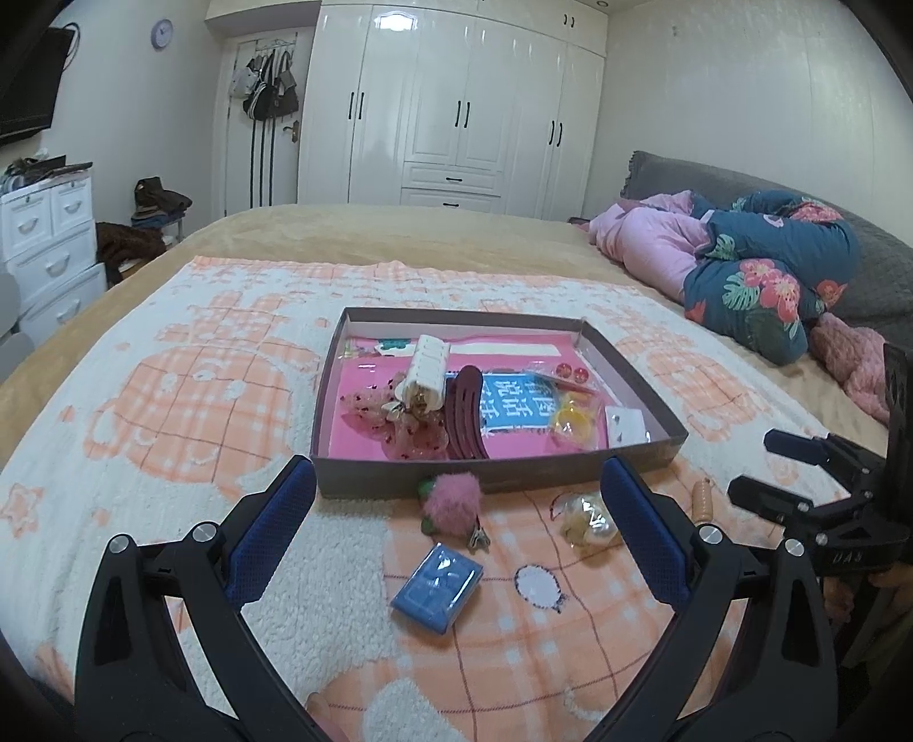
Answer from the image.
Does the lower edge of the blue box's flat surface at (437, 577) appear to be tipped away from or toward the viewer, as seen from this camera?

Toward.

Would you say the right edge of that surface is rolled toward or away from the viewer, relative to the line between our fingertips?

Away.

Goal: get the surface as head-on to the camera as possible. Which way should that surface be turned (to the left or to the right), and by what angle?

Turn it 9° left.

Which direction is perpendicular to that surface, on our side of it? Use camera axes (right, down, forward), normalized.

x=0.18, y=-0.79, z=-0.58

